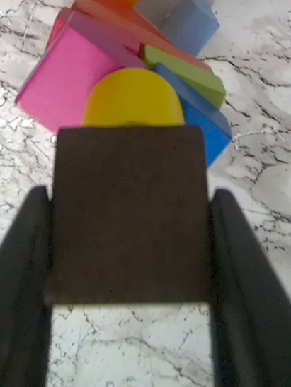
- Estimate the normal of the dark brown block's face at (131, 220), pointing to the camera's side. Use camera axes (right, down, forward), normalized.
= x=-0.02, y=-0.11, z=-0.99
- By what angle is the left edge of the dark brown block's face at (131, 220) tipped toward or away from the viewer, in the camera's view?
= away by 3°
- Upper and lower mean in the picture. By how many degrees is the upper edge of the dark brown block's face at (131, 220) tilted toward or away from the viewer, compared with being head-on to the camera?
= away by 4°
